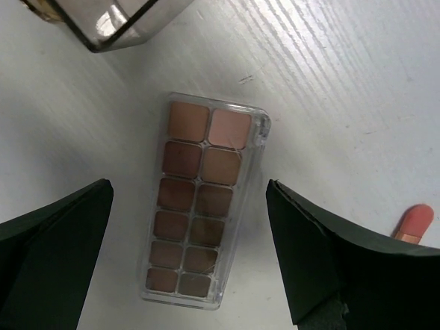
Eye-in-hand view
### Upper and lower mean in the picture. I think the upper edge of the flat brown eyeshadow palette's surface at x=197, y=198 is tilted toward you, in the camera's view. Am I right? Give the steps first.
Normal (right, down, forward): [0.05, 0.40, -0.91]
Result: yes

